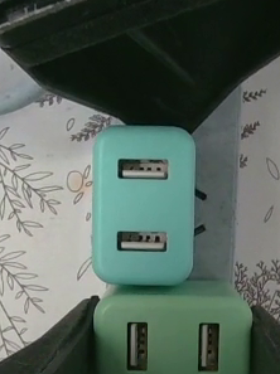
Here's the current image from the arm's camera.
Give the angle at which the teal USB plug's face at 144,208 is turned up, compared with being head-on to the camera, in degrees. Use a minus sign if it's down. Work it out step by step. Normal (right, down, forward): [-0.06, -0.07, -1.00]
Result: 2
